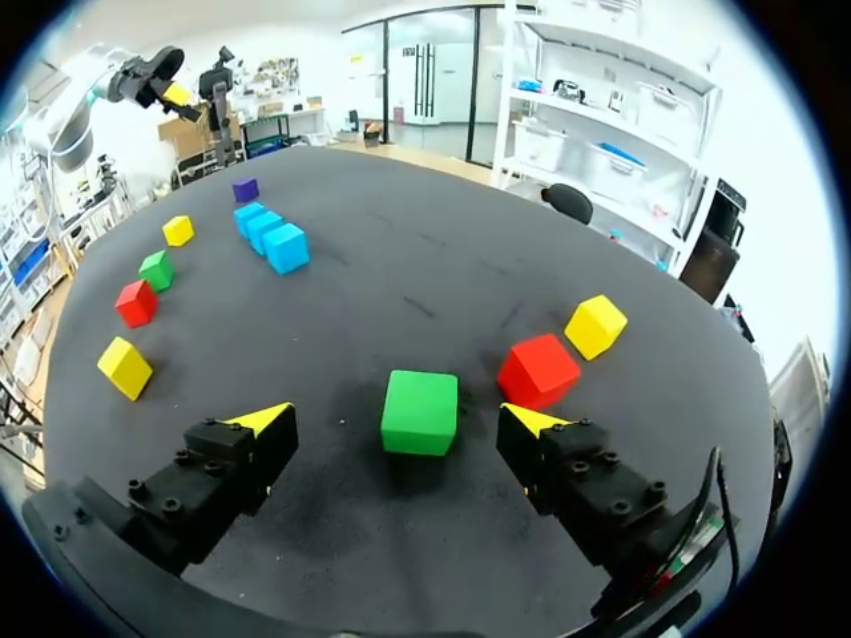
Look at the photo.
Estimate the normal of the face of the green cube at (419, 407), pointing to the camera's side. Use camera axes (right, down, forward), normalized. [0.06, -0.69, -0.72]
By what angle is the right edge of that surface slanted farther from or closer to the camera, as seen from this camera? 3° farther
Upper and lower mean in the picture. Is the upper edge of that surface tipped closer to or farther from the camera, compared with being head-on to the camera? farther
